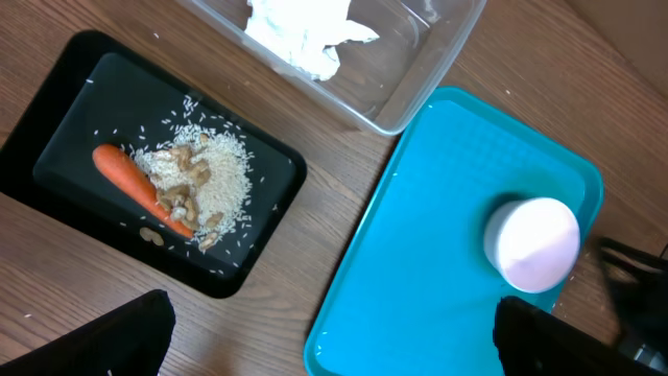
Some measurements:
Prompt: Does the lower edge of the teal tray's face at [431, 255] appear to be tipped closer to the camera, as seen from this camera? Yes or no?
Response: No.

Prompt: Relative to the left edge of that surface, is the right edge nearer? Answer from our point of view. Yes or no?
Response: No.

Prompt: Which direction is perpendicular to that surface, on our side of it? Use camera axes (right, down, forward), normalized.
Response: x=0.16, y=0.07, z=-0.99

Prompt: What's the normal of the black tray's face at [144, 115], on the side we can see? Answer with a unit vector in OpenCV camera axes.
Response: x=0.14, y=0.09, z=-0.99

